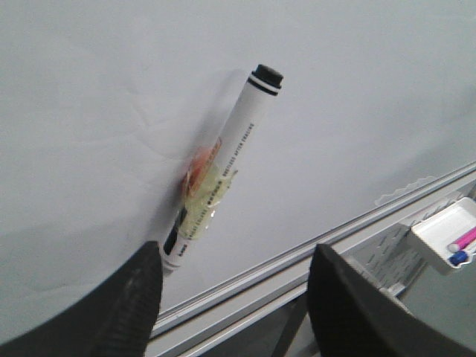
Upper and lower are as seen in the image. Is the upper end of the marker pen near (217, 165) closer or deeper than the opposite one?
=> Closer
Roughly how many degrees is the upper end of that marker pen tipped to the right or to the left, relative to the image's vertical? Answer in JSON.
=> {"direction": "right", "degrees": 28}
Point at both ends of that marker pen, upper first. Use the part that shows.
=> (269, 67) and (164, 266)
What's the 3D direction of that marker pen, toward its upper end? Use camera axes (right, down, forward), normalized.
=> x=0.44, y=-0.77, z=-0.46
